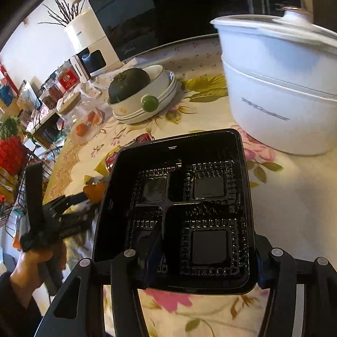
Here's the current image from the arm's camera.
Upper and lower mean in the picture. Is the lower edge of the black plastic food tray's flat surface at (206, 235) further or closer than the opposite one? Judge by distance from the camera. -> Closer.
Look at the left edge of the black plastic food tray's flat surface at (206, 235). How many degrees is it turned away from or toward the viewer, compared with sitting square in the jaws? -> 13° away from the viewer.
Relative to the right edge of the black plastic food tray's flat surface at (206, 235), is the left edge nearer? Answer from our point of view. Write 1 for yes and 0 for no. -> 0
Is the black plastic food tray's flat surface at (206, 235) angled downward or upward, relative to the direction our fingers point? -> Upward.
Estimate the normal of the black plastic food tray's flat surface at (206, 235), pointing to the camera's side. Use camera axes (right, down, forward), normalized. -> (-0.39, -0.53, -0.75)
